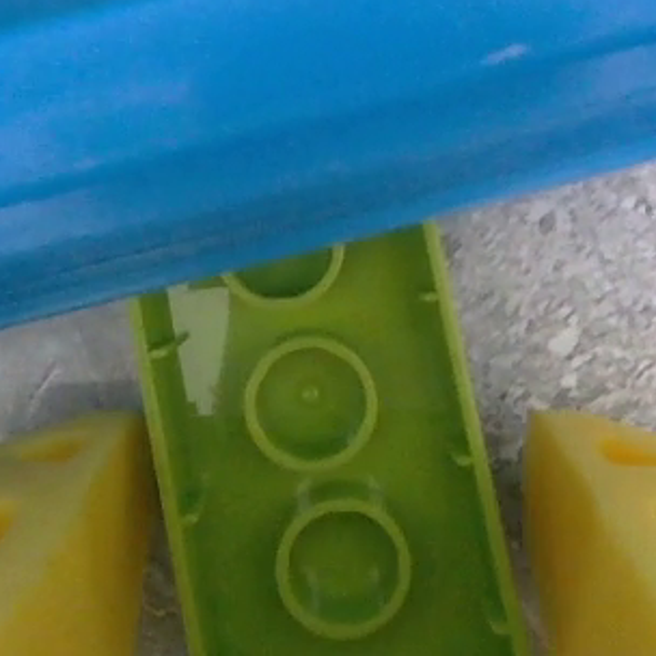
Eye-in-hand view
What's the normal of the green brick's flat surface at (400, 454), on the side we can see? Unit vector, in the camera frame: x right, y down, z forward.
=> (-0.04, 0.09, -0.99)
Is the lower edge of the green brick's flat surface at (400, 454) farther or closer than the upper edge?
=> Farther
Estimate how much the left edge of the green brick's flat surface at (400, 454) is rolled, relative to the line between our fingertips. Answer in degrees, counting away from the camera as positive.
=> 2
